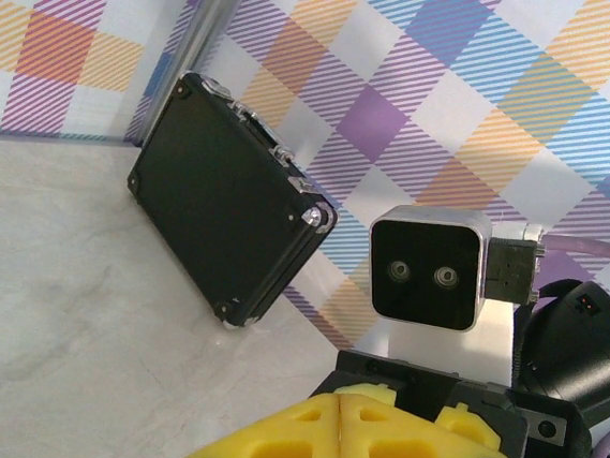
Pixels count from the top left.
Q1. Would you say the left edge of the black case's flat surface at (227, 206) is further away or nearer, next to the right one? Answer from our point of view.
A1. Further away

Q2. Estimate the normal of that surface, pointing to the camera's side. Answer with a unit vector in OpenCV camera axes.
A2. (-0.58, 0.01, -0.81)

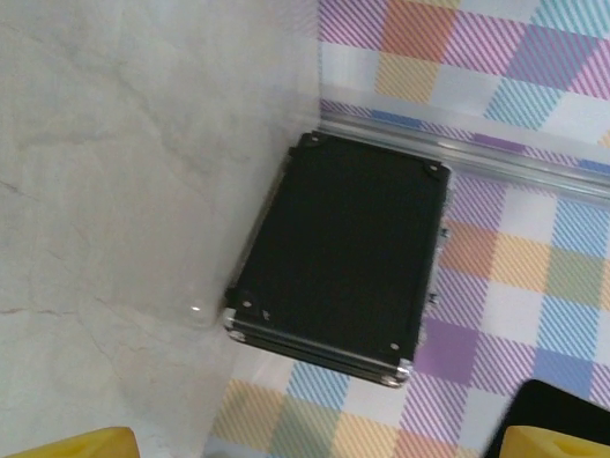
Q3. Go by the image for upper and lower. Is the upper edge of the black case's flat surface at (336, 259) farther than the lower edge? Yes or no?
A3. Yes

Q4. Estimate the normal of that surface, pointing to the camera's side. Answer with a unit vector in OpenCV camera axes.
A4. (0.01, -0.58, -0.81)

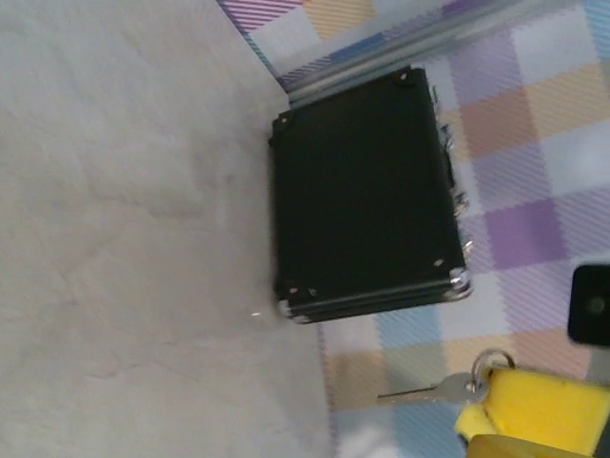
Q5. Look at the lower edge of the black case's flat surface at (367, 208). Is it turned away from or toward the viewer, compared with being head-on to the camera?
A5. Toward

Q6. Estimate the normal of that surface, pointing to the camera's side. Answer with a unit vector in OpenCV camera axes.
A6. (-0.37, -0.44, -0.82)

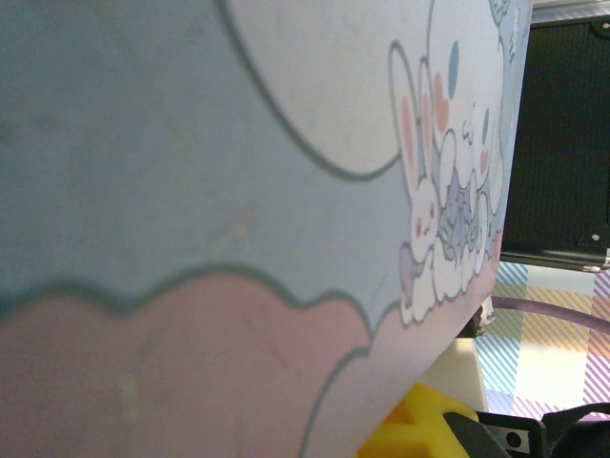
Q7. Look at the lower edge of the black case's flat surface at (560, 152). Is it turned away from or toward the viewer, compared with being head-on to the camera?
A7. Toward

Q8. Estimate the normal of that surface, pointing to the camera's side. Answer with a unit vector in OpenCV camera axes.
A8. (-0.38, -0.29, -0.88)

